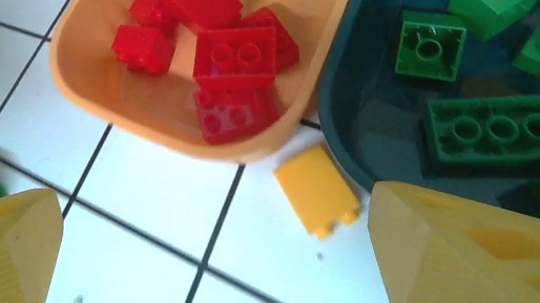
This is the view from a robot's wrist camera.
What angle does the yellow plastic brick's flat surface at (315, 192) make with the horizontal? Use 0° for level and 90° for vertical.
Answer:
2°
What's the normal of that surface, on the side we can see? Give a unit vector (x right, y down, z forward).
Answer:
[-0.16, -0.22, -0.96]
